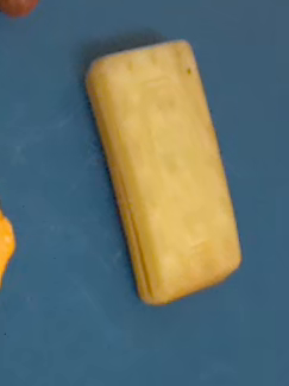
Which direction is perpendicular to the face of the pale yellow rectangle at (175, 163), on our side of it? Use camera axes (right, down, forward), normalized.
x=0.65, y=-0.35, z=-0.67
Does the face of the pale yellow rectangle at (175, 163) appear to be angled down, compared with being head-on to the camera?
No
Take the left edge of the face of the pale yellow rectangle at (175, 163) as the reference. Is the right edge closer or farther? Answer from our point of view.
Farther
